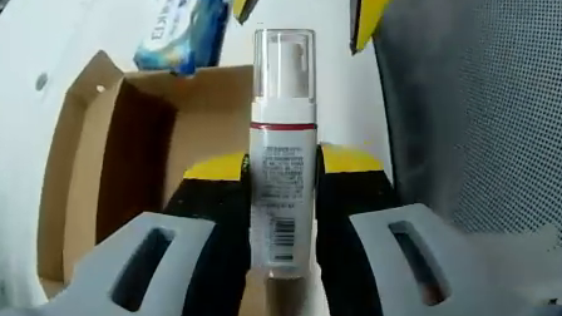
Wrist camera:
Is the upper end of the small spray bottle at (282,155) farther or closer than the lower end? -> Closer
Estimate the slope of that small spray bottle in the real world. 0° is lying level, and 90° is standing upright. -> 24 degrees
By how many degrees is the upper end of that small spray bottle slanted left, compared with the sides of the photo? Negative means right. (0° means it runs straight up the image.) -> -1
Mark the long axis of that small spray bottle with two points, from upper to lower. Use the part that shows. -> (283,29) and (279,278)
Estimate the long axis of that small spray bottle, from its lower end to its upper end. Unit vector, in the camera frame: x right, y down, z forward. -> (0.01, -0.98, -0.20)
